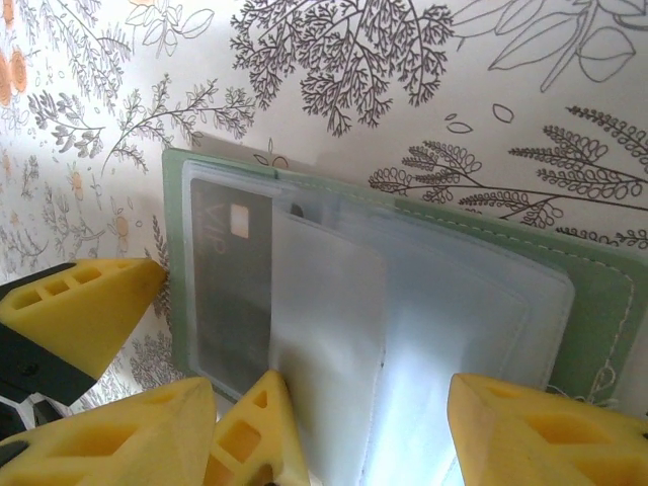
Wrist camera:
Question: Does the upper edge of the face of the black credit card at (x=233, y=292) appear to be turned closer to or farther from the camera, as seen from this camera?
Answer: closer

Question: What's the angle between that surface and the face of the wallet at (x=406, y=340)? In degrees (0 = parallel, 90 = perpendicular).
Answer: 7°

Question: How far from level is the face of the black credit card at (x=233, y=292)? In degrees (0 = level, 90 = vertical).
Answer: 4°

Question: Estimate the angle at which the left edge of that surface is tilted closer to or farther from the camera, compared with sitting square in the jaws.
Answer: farther by 37°

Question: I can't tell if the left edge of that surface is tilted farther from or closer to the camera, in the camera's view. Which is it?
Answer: farther

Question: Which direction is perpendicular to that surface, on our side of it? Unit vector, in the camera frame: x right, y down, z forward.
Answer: [-0.60, 0.23, -0.76]

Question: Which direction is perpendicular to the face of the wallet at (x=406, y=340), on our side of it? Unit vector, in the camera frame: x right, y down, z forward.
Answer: [-0.50, 0.25, -0.83]

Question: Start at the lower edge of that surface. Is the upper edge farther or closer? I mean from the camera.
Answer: closer

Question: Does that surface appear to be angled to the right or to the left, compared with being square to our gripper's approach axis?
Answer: left

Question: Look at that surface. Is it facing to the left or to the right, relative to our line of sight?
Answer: left

